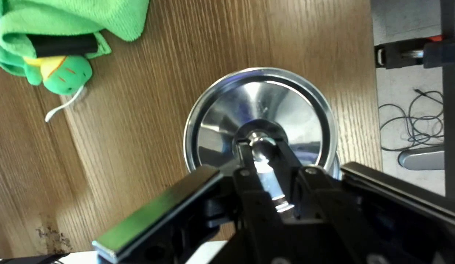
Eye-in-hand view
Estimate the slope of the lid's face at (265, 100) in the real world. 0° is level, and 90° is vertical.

7 deg

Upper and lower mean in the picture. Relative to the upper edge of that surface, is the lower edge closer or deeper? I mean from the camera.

deeper

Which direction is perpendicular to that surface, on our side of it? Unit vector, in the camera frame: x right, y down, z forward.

(0.00, 0.26, -0.97)

